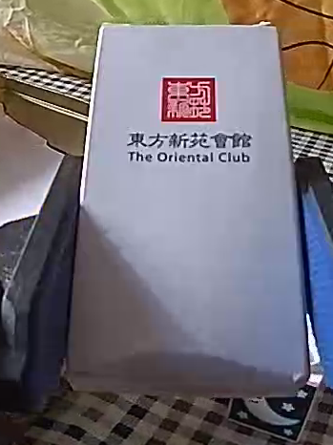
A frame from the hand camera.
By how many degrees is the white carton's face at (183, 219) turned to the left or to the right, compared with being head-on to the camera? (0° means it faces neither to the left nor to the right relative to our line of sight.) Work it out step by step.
Normal (right, down, forward): [-0.03, -0.31, -0.95]
Result: 0°
